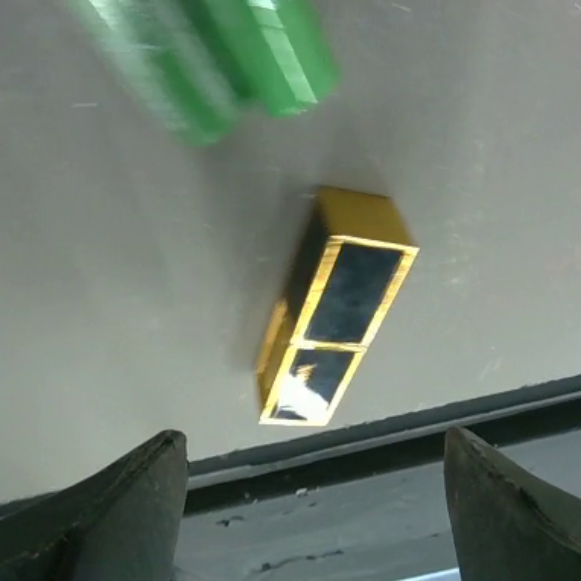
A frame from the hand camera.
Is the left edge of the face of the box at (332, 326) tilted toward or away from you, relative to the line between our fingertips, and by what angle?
Toward me by 10°

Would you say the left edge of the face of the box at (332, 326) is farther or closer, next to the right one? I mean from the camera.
Closer

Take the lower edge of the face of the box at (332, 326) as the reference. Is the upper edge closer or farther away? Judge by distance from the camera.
Closer

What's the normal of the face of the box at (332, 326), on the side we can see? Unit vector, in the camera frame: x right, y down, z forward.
x=0.15, y=0.64, z=-0.76

